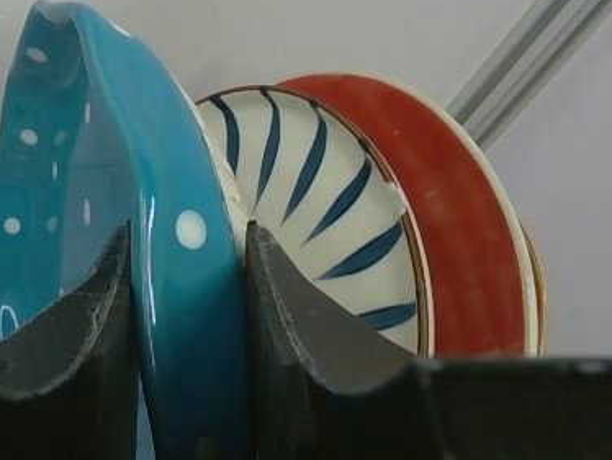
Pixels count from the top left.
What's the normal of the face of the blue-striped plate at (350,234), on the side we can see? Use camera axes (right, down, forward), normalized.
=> x=-0.65, y=-0.24, z=-0.72
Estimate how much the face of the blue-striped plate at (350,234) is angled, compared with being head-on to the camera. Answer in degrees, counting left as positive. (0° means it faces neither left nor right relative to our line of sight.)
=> 38
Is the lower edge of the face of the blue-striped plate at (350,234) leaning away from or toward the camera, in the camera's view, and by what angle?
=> 17 degrees toward.
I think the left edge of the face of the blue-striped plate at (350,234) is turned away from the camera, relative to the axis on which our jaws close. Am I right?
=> Yes.
